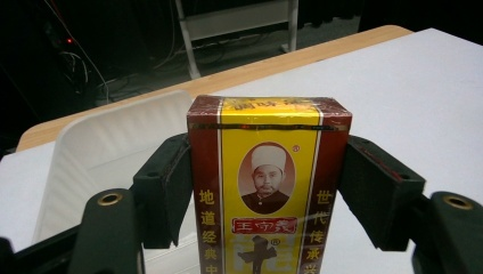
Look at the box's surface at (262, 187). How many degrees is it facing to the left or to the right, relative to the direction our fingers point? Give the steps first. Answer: Normal (right, down, forward): x=0.00, y=0.35, z=-0.94
Fingers: x=0.00, y=-0.30, z=0.95
Result: 0°
